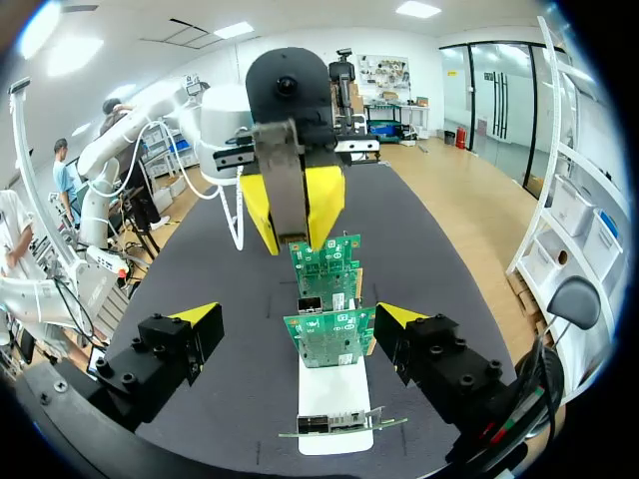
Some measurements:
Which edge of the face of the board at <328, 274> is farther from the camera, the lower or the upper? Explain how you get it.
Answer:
Normal (right, down, forward): x=0.08, y=0.63, z=-0.78
Result: The lower edge
